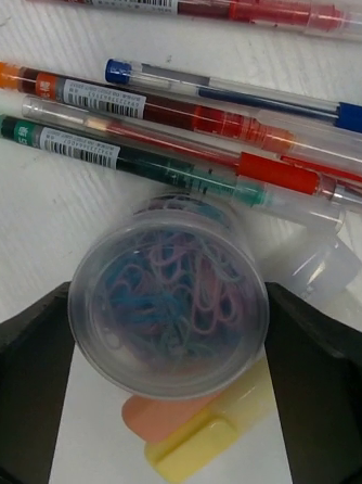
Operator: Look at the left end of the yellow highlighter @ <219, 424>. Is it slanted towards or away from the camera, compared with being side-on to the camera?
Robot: away
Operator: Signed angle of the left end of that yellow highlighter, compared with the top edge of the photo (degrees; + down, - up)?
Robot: 39
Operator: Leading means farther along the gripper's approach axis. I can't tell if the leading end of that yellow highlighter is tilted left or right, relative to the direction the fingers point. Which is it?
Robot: right
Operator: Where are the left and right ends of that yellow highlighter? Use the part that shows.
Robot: <156, 475> and <278, 376>
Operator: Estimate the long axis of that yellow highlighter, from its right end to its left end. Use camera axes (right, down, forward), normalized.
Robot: [-0.71, 0.67, 0.19]
